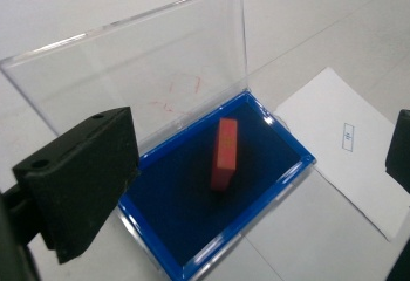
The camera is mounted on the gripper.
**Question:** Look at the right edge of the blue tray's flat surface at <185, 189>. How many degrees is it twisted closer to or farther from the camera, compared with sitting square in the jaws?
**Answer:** farther by 12°

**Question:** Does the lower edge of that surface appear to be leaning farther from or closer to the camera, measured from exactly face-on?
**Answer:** closer

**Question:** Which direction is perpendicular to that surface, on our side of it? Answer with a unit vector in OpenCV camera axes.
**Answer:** [0.07, -0.47, -0.88]

